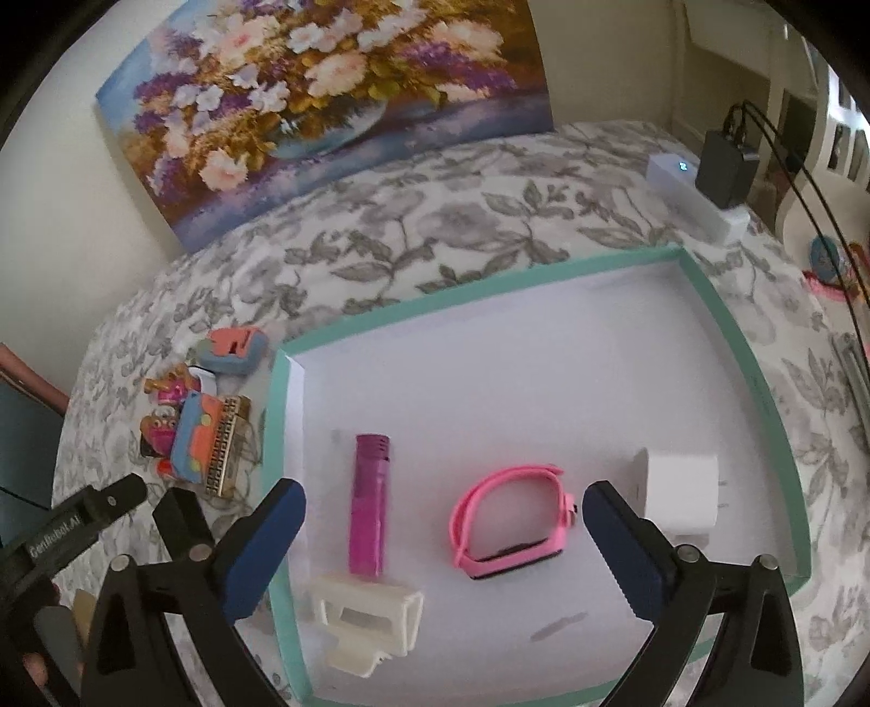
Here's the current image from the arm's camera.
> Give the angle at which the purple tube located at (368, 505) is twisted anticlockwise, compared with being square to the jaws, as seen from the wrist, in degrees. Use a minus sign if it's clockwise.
-1
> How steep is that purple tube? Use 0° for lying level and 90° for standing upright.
2 degrees
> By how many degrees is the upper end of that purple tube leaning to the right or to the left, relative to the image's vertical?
3 degrees to the right
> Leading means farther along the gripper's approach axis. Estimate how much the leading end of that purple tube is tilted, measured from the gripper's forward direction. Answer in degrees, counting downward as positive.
-51
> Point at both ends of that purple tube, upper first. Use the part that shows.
(372, 434) and (365, 576)
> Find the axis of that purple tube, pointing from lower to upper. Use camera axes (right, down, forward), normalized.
(0.02, -0.87, 0.49)
